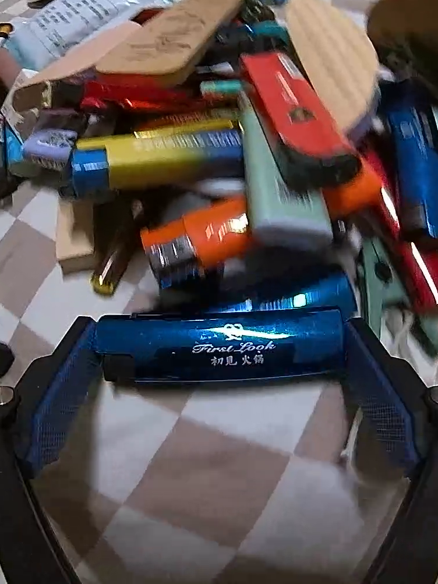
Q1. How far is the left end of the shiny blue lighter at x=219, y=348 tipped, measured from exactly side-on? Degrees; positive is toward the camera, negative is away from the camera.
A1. -1

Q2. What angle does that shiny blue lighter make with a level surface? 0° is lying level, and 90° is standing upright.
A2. 3 deg.

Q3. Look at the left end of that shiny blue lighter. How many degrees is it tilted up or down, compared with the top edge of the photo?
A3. 2 deg down.

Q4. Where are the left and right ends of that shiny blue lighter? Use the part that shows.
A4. x=95, y=348 and x=344, y=338

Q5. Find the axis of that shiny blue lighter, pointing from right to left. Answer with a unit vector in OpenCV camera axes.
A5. x=-1.00, y=0.04, z=0.00

